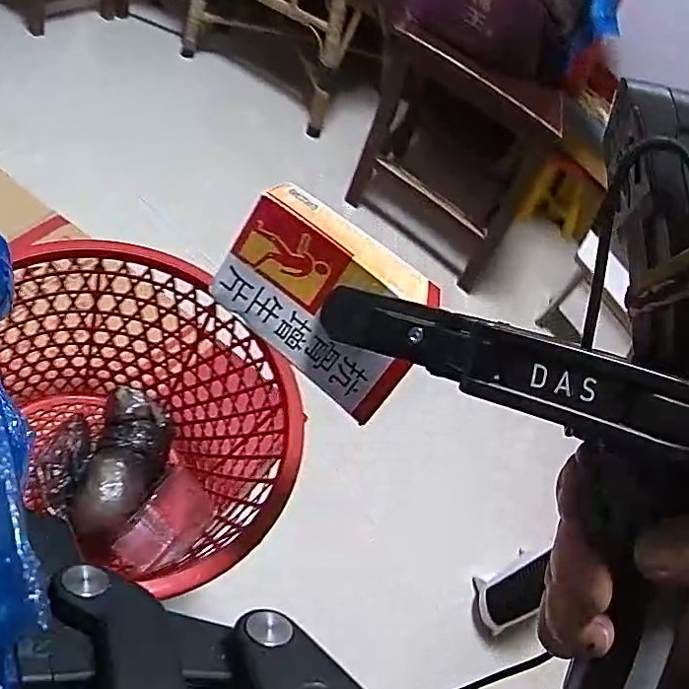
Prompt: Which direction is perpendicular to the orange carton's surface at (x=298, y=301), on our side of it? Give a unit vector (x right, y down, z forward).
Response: (-0.23, 0.30, -0.93)

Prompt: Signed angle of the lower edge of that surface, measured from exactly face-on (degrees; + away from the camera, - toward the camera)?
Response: 15

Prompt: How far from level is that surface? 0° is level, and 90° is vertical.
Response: 67°

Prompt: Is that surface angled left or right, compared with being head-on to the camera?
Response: Left

